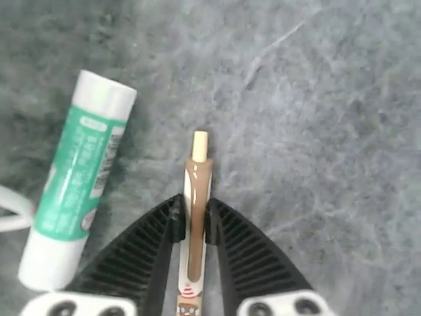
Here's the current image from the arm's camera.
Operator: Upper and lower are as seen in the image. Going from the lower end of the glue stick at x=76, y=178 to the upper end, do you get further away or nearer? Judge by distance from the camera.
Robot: Nearer.
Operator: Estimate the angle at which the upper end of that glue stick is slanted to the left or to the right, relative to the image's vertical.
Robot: To the right by 19 degrees.
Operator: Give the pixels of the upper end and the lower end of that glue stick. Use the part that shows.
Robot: x=110, y=79 and x=39, y=290
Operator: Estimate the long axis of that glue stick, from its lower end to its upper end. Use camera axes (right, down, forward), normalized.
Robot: x=0.37, y=-0.92, z=-0.15
